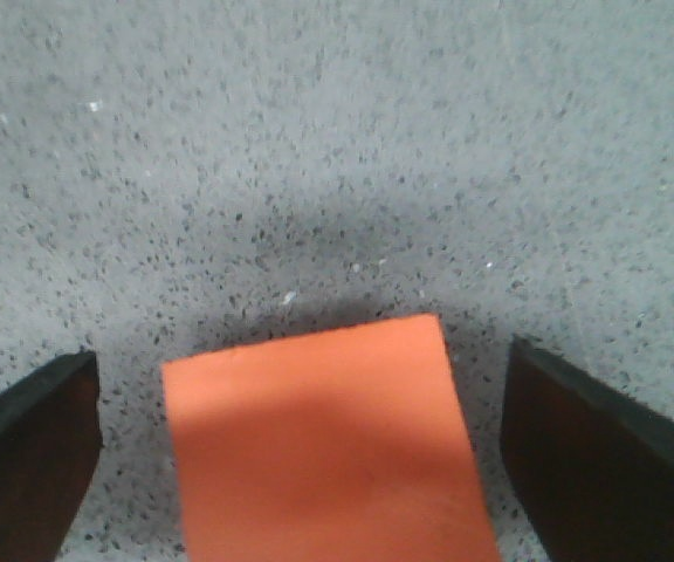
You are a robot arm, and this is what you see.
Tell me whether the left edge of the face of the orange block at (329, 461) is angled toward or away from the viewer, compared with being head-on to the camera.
Toward the viewer.
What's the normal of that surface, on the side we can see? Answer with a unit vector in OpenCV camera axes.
[0.15, -0.29, -0.95]
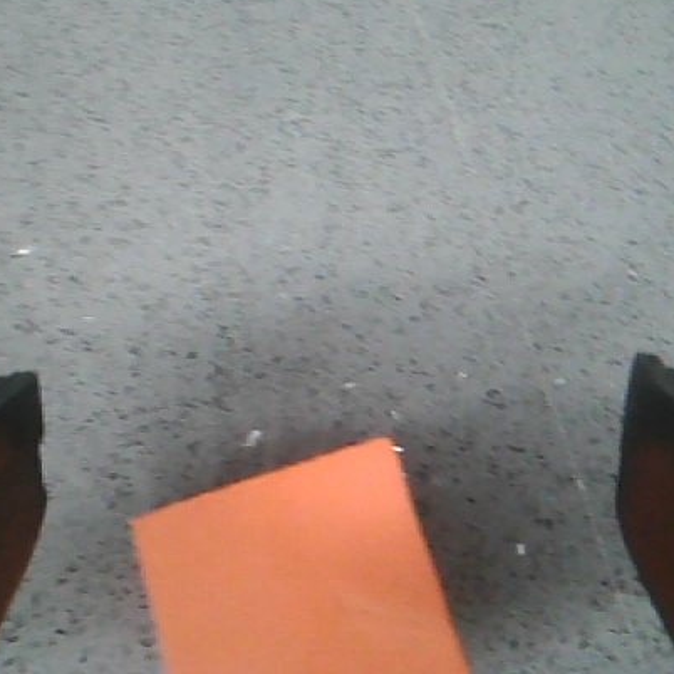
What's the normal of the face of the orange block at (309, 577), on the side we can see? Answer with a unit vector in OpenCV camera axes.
[0.14, -0.35, -0.93]
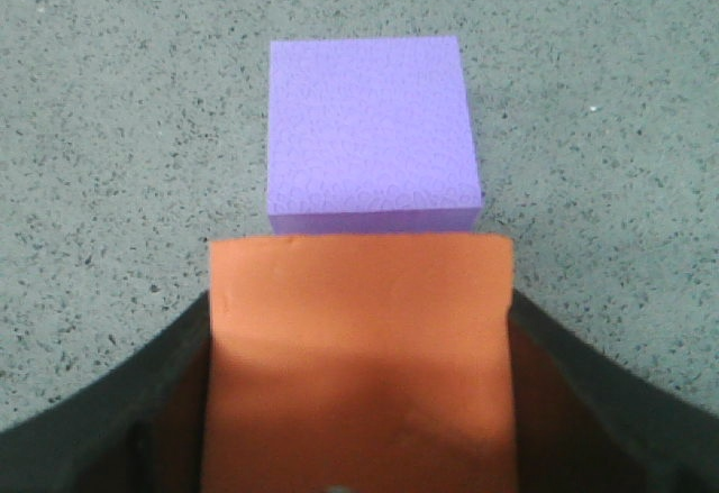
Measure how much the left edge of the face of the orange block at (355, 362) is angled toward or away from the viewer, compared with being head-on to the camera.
3° toward the viewer.
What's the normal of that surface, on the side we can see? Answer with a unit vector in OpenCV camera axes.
[0.06, -0.11, -0.99]
